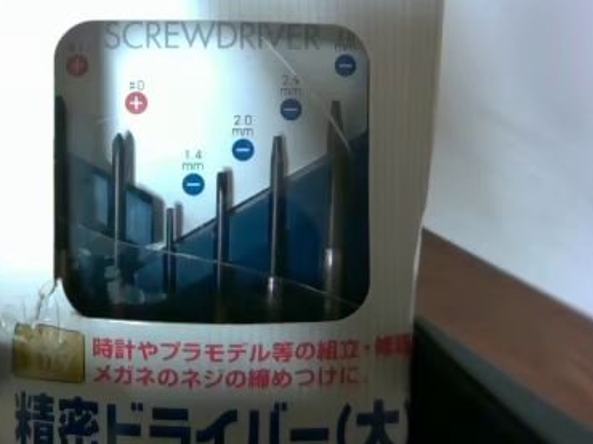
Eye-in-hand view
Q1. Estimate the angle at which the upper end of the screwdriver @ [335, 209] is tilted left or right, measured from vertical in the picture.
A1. right by 2 deg

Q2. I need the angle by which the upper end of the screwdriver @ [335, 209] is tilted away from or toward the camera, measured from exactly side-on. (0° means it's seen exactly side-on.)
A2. 0 deg

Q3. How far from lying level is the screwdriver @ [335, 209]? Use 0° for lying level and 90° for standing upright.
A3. 16 deg

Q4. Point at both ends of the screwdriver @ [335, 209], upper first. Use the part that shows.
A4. [338, 101] and [332, 319]

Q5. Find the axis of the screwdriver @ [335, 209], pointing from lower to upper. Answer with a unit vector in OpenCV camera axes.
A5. x=0.04, y=-1.00, z=-0.02

